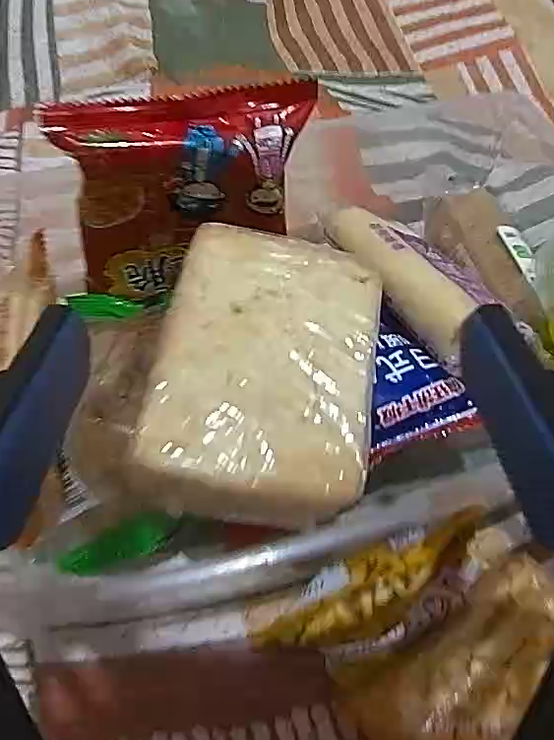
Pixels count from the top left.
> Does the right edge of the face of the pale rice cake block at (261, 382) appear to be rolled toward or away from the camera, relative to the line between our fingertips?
Away
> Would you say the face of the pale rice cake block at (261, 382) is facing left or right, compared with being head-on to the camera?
Right
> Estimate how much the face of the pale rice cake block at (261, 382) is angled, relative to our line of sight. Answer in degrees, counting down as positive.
-21
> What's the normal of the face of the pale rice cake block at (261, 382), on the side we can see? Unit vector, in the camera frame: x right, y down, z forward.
(0.20, -0.38, -0.91)
